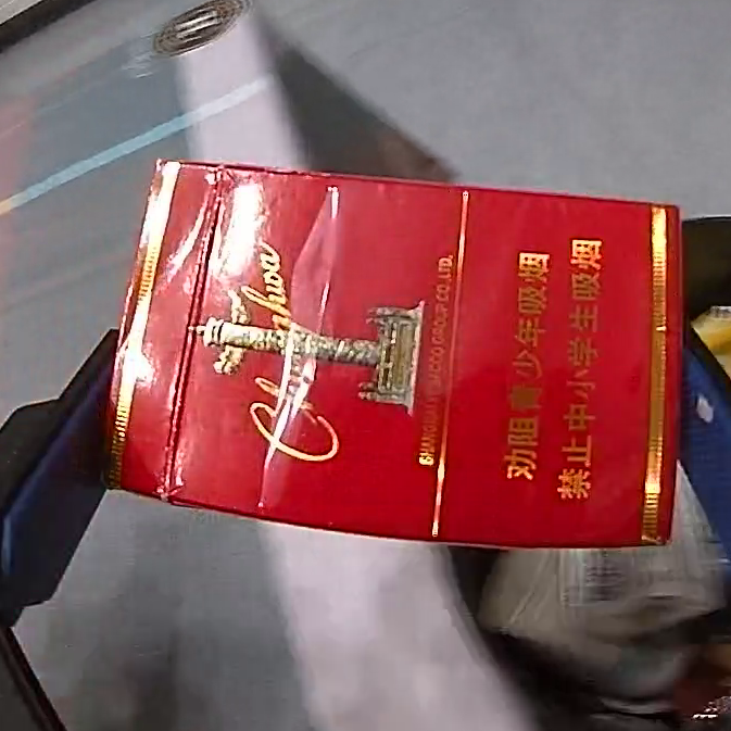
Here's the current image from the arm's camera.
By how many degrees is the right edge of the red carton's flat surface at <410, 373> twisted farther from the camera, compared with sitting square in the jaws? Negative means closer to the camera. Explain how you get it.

Normal (right, down, forward): x=-0.07, y=-0.11, z=-0.99
Line between the fingertips: x=1.00, y=0.01, z=-0.06
Result: -1

